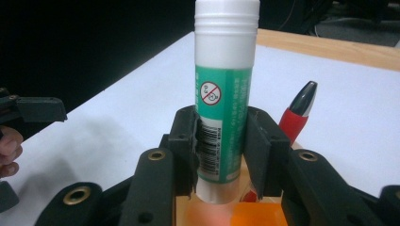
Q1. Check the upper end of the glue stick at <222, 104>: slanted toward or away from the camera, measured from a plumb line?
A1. away

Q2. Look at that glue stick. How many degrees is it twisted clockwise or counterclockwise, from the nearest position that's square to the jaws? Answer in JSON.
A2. {"direction": "clockwise", "degrees": 1}

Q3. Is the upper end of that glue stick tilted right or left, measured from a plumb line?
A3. right

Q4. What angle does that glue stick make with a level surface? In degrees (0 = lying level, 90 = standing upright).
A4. 63°

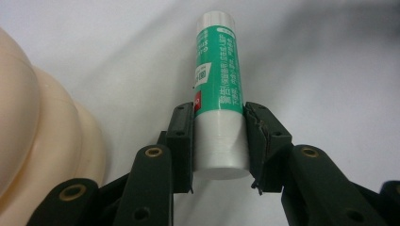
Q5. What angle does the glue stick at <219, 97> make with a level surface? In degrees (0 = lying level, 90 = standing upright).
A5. 1°

